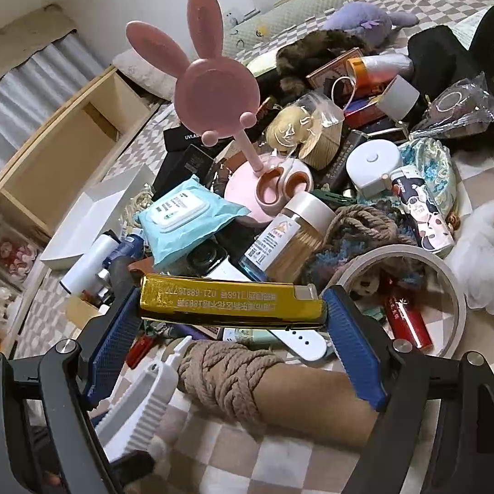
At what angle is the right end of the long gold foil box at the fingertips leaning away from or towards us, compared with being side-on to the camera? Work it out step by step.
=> Ends: right (326,308); left (140,295)
Axis, left to right (right, down, forward): x=1.00, y=0.05, z=0.00
Result: 3 degrees towards us
